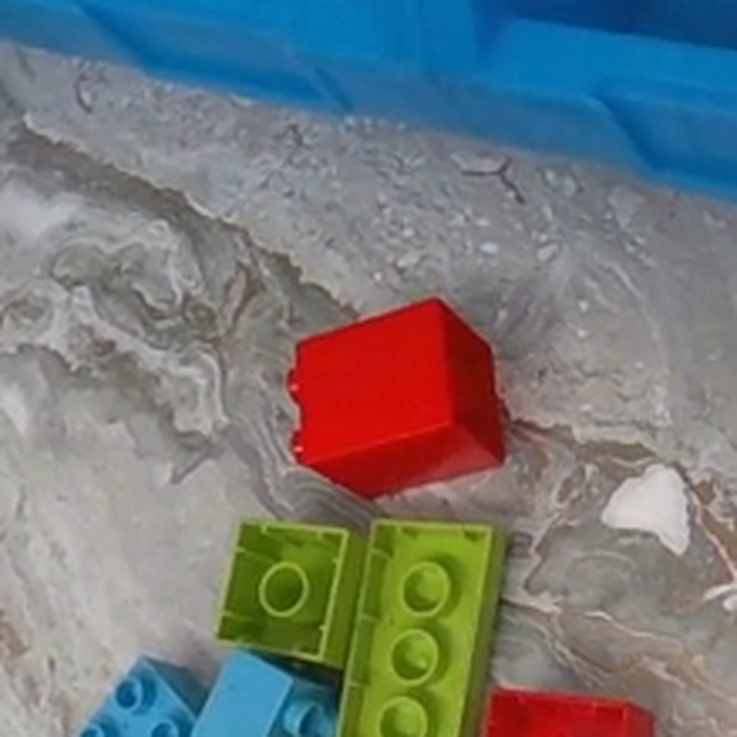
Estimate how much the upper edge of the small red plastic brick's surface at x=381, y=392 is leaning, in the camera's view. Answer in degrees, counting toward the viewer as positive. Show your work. Normal (right, down, forward): [-0.46, -0.34, -0.82]
Result: -22
